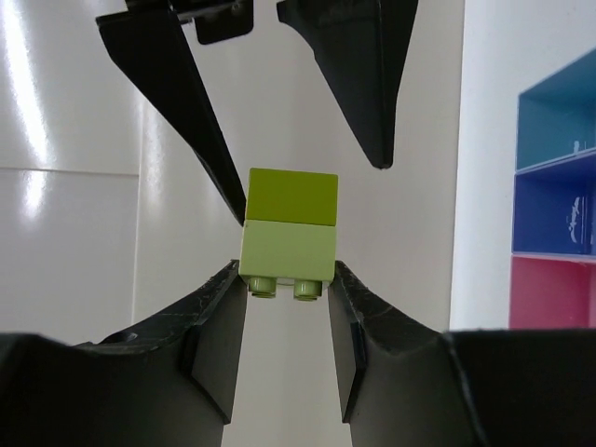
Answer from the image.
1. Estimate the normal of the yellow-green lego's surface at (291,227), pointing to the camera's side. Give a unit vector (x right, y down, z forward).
(0.06, -0.25, -0.97)
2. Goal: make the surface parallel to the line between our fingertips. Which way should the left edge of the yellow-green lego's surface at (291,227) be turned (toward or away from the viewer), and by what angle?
turn it 4° away from the viewer
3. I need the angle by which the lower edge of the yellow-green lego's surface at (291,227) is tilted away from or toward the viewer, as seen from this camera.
14° toward
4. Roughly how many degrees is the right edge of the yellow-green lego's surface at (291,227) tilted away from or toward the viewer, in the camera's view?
3° away
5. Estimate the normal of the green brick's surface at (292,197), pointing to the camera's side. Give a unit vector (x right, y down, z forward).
(0.06, -0.28, -0.96)
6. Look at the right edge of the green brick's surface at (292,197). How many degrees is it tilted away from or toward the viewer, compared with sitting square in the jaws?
4° away
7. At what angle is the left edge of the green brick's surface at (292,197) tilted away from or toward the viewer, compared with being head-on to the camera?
3° toward
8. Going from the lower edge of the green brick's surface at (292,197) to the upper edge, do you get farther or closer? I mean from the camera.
farther
